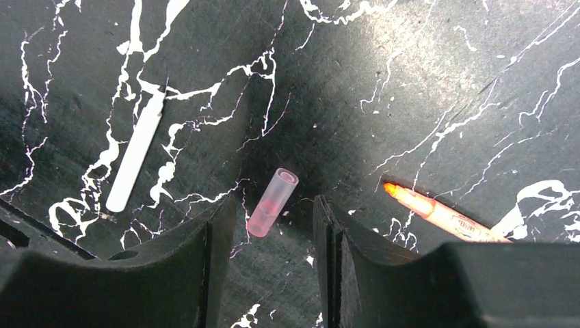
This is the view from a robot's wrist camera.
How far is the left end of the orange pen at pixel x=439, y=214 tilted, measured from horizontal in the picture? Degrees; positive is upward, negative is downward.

27

